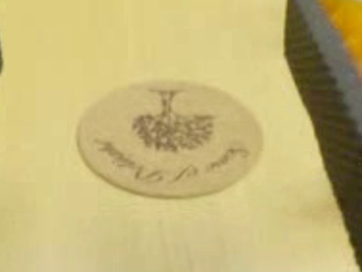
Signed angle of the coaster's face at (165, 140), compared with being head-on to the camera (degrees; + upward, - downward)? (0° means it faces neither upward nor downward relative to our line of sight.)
31

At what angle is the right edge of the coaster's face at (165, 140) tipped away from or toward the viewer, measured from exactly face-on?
5° away.

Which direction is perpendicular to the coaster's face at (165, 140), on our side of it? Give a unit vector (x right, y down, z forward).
x=0.09, y=-0.52, z=-0.85

